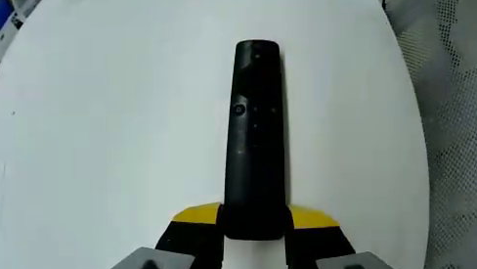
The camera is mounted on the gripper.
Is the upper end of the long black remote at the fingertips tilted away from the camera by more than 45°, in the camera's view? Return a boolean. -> False
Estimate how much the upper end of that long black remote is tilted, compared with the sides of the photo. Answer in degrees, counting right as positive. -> 0
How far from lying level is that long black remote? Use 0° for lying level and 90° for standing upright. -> 0°
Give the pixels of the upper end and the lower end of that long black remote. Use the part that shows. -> [256, 40] and [255, 239]
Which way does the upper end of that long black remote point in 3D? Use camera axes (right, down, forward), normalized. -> (0.03, -0.95, 0.30)
